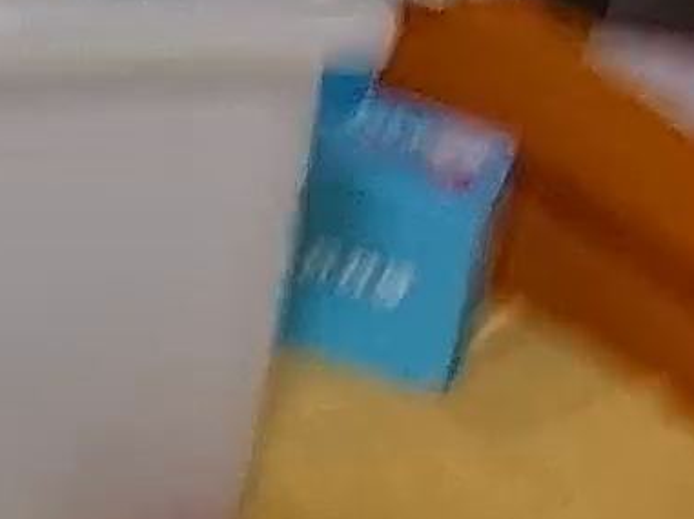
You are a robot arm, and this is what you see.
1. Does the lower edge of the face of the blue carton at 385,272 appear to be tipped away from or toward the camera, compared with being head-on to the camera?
Away.
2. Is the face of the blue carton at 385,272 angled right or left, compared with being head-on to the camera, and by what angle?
10° left.
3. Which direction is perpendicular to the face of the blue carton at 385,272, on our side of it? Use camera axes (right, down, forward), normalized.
[-0.19, 0.25, -0.95]
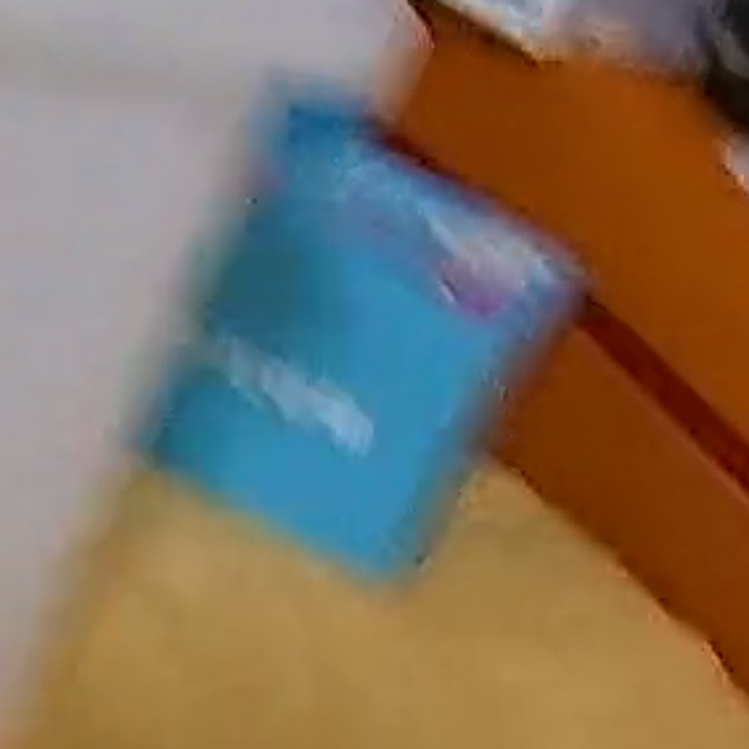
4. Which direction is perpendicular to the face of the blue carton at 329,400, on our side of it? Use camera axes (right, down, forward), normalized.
[-0.23, 0.20, -0.95]
